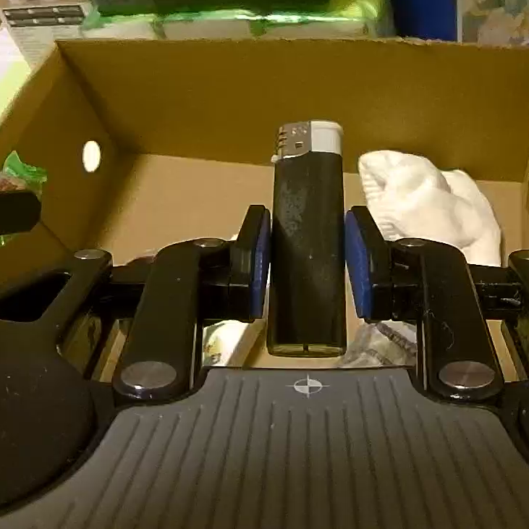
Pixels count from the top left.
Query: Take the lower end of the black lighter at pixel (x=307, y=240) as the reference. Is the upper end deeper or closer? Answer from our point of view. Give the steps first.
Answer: Ends: upper (x=308, y=120); lower (x=305, y=358)
Axis, lower to upper (right, down, forward): x=0.04, y=-0.98, z=0.21
Result: Deeper
